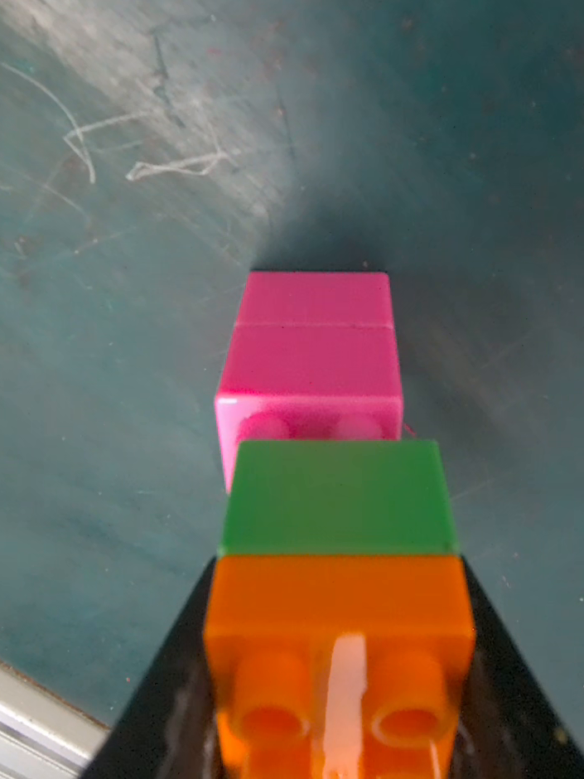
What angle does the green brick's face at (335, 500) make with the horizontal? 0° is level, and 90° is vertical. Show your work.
Normal (right, down, forward): x=0.00, y=-0.68, z=-0.74
Up: x=-0.03, y=0.65, z=-0.75
Result: 83 degrees
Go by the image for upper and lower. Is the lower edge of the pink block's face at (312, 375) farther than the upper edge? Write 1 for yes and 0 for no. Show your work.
Normal (right, down, forward): x=0.00, y=-0.71, z=-0.71
Result: 0
